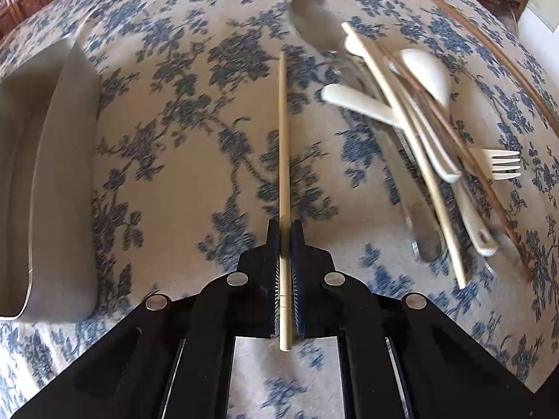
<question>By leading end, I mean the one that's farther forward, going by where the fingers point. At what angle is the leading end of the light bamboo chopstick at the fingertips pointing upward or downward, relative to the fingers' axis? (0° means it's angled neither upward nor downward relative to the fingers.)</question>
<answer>45 deg upward.</answer>
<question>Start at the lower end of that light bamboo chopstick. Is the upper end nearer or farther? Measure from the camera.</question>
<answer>Farther.</answer>
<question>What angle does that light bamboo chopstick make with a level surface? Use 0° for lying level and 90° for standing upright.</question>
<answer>3 deg.</answer>
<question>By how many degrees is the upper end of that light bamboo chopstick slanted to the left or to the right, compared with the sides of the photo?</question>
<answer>1 deg to the left.</answer>
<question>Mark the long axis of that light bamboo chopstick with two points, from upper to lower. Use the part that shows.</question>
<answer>column 282, row 51 and column 287, row 350</answer>
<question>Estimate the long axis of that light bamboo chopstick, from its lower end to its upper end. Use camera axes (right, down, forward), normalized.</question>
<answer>[-0.01, -0.94, 0.34]</answer>
